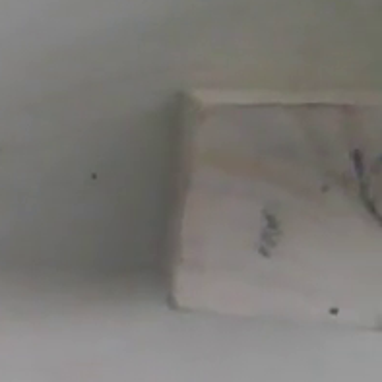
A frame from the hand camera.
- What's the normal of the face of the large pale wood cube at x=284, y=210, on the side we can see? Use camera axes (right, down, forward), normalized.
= x=0.07, y=0.16, z=-0.99
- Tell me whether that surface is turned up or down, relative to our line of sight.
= Down
